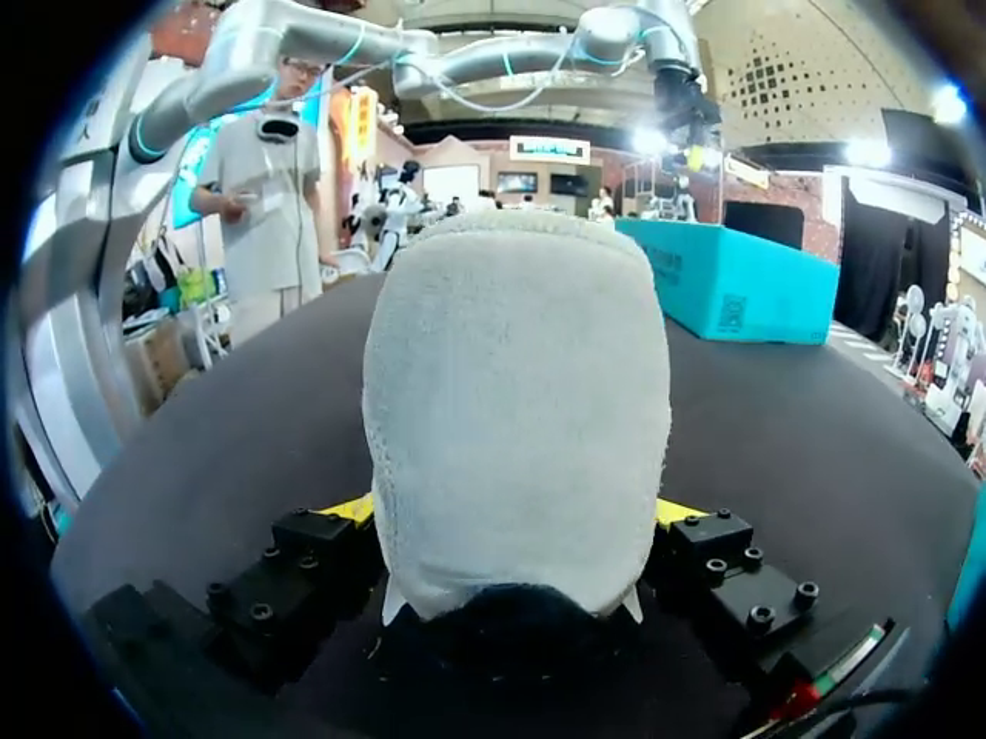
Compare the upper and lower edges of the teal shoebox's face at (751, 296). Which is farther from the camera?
Lower
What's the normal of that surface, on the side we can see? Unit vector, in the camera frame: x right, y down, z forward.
x=0.00, y=0.45, z=-0.89
